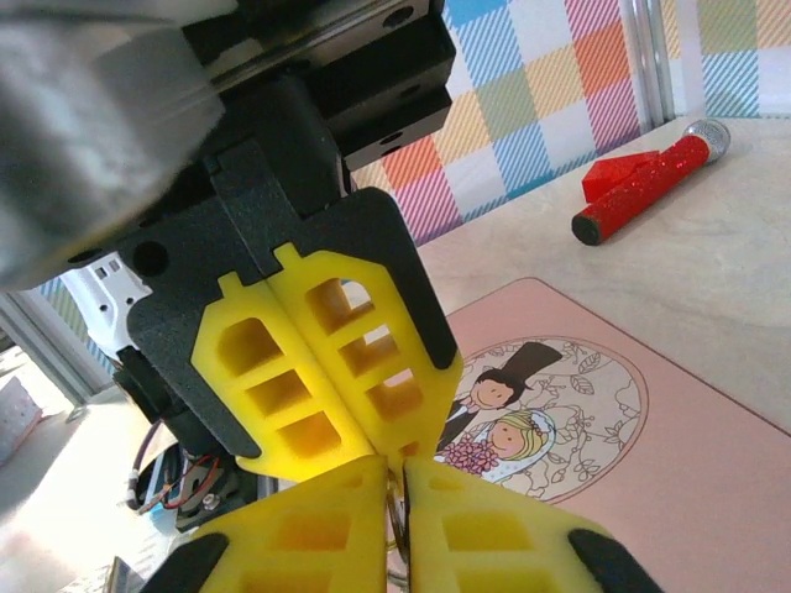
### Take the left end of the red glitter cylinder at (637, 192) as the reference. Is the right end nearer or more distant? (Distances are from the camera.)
More distant.

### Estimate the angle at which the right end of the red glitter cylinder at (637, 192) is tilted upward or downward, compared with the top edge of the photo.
Up by 36 deg.

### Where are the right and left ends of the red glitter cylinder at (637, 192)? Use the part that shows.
(706, 143) and (576, 236)

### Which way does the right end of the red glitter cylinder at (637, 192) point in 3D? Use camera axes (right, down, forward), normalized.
(0.80, -0.54, 0.27)

